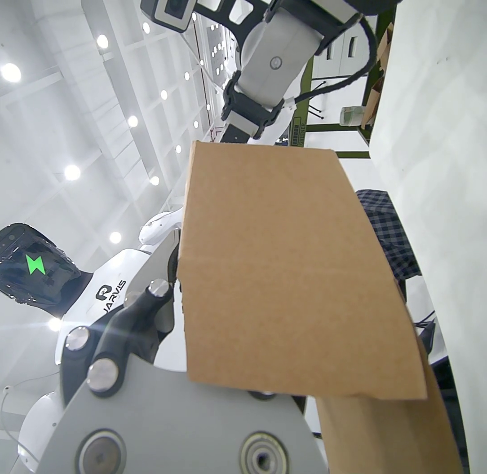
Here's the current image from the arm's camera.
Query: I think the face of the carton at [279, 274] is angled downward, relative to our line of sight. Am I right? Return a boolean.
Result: false
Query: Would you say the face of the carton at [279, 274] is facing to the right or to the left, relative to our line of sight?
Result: to the right
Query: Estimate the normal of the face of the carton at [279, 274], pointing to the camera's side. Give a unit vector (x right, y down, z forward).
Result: [0.18, -0.59, -0.79]
